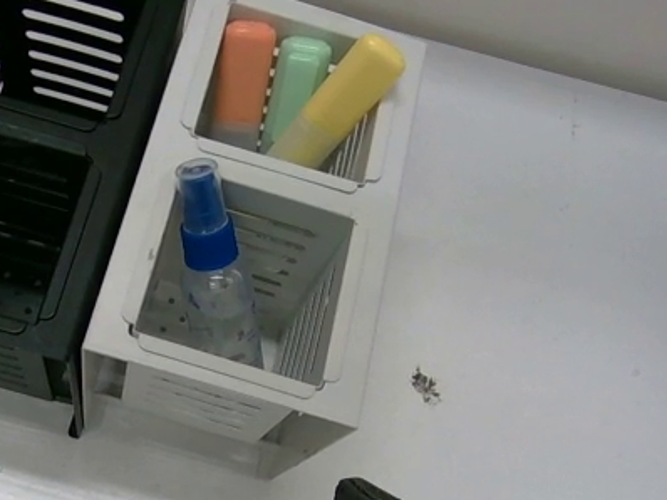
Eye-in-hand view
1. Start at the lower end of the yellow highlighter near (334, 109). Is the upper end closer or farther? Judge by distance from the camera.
closer
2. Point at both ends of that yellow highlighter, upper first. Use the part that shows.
(392, 43) and (282, 168)
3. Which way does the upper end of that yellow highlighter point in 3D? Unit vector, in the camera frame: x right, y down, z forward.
x=0.67, y=-0.64, z=-0.36
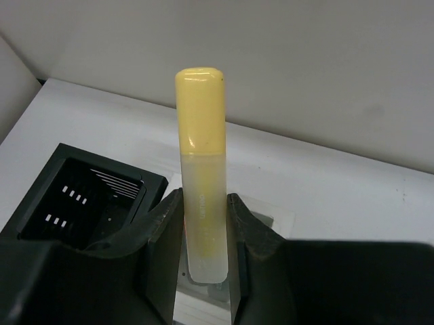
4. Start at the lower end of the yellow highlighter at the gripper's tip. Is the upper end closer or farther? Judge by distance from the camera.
closer
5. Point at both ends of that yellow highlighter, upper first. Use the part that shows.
(200, 68) and (208, 283)
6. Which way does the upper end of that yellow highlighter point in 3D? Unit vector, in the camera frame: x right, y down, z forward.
x=-0.02, y=-0.96, z=-0.28
